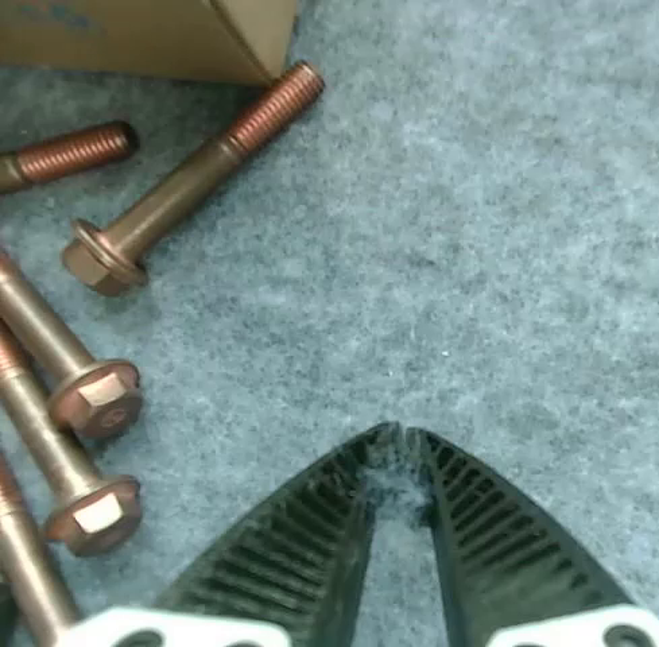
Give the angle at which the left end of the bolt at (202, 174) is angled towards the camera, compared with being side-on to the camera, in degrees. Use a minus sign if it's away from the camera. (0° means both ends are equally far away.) 2
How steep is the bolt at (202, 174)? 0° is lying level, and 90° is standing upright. 6 degrees
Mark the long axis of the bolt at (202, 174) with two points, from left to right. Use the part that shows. (83, 282) and (316, 70)
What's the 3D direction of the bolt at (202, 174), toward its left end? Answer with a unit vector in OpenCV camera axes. x=-0.70, y=0.71, z=-0.01
